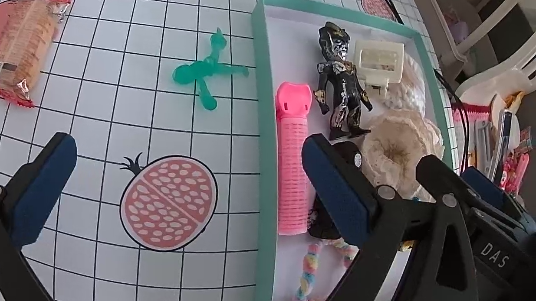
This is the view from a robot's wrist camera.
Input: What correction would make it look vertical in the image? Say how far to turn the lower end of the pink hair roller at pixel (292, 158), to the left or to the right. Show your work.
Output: Ends: lower (289, 235); upper (290, 81)
Result: 0 degrees
